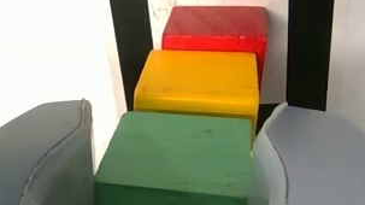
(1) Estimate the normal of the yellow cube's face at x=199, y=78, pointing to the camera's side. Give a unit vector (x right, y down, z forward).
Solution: (0.02, -0.88, -0.47)
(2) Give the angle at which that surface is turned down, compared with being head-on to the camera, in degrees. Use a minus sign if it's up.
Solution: -65
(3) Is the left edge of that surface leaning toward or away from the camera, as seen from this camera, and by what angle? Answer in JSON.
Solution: {"direction": "toward", "degrees": 4}
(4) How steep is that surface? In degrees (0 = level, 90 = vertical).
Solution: 89°
